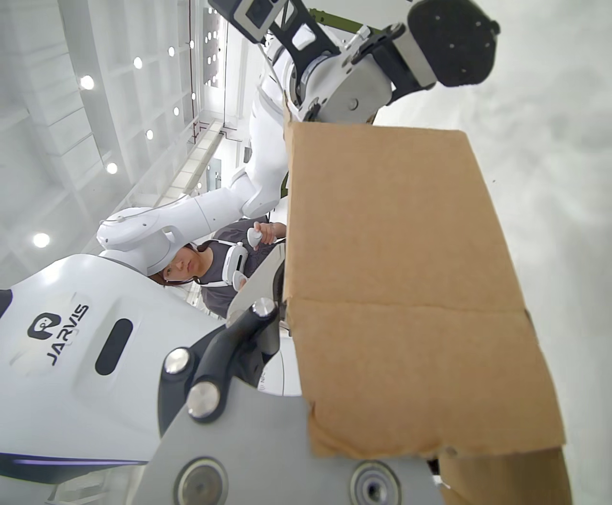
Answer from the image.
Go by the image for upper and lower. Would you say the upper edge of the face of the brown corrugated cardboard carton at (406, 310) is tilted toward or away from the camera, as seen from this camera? Away.
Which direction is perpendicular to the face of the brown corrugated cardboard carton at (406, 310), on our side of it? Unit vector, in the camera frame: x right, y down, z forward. (0.07, -0.44, -0.90)
